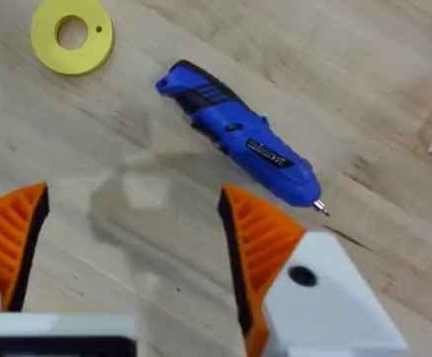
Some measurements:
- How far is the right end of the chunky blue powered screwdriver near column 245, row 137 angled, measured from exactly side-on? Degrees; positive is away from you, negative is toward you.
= 4
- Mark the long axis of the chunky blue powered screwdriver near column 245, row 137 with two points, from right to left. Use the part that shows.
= column 328, row 214 and column 170, row 67
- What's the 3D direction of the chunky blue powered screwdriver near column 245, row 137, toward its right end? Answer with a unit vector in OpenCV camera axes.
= (0.71, 0.70, 0.08)
